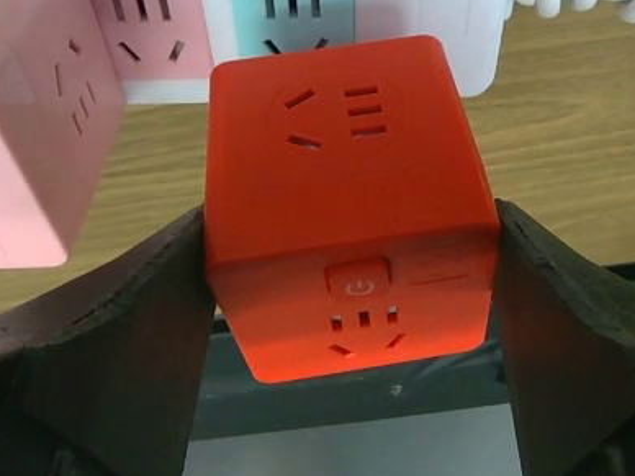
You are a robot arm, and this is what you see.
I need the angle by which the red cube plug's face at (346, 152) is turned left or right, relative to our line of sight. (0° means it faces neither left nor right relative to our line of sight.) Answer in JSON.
{"direction": "left", "degrees": 5}
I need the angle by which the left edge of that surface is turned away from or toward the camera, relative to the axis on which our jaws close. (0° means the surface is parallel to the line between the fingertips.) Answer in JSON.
{"direction": "away", "degrees": 1}
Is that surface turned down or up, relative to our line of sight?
Up
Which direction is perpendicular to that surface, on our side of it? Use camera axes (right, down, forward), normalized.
(-0.11, -0.53, -0.84)
